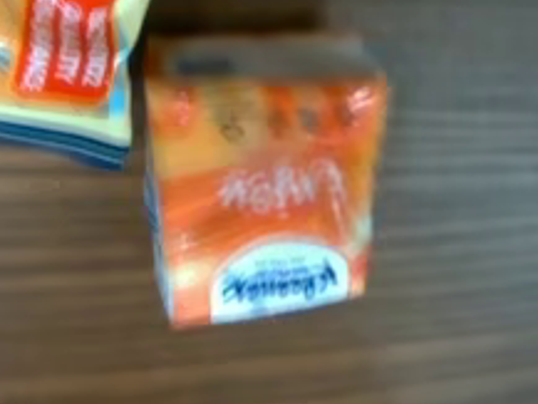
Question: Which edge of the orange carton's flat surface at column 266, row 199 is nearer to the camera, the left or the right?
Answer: the left edge

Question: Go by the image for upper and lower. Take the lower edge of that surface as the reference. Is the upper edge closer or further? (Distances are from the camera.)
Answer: closer

